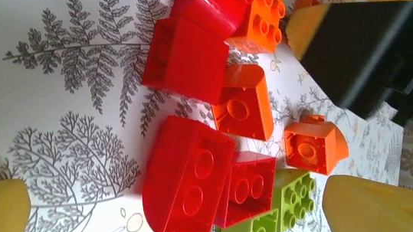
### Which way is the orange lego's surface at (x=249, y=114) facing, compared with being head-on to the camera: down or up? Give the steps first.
Normal (right, down, forward): x=-0.65, y=0.45, z=-0.61
Result: Down.

